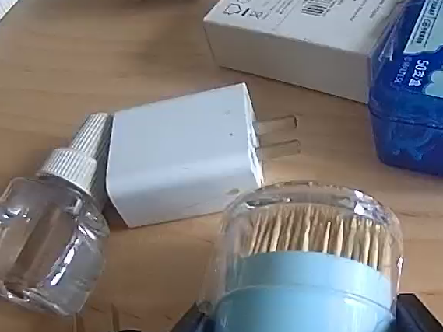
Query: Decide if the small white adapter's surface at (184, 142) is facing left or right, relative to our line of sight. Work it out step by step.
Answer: Normal (right, down, forward): x=-0.23, y=-0.62, z=-0.75
Result: Left
